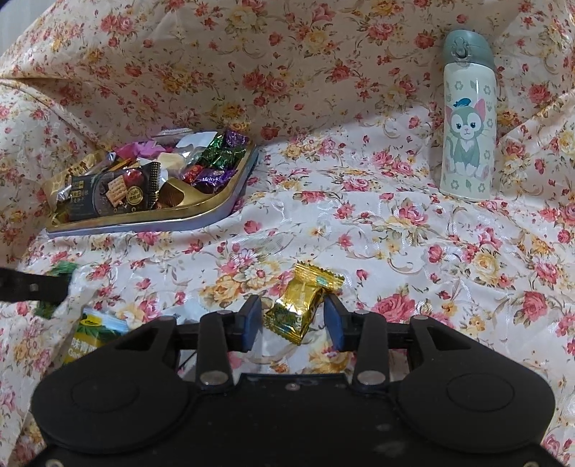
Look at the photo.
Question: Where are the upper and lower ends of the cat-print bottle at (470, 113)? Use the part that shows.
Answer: (465, 29) and (463, 198)

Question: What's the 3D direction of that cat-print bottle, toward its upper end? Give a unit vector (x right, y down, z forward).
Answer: [-0.02, -0.93, -0.36]

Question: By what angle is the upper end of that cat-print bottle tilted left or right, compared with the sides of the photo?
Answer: Right by 1°.

